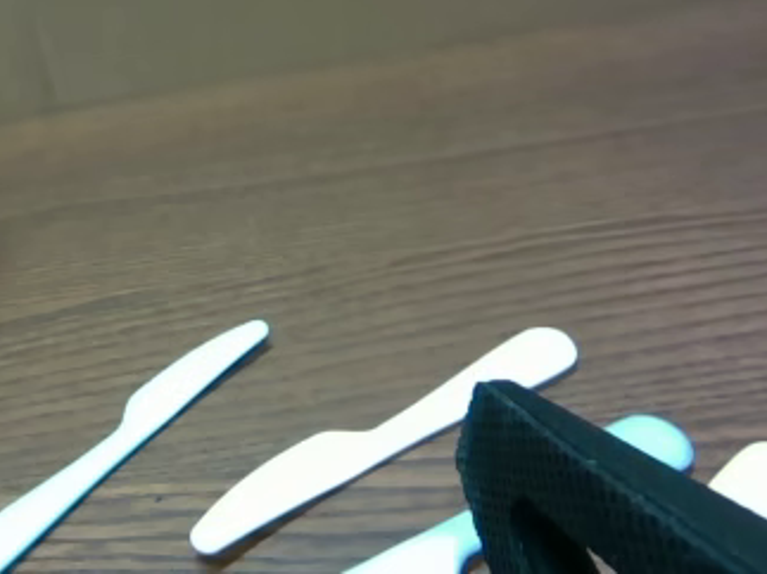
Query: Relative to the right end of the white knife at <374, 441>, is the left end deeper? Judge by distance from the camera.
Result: No
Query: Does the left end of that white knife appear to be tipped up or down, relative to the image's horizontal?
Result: Down
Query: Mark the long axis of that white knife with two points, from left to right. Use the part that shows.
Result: <188, 536> and <570, 338>
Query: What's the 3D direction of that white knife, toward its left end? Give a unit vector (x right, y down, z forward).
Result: (-0.79, 0.41, -0.47)
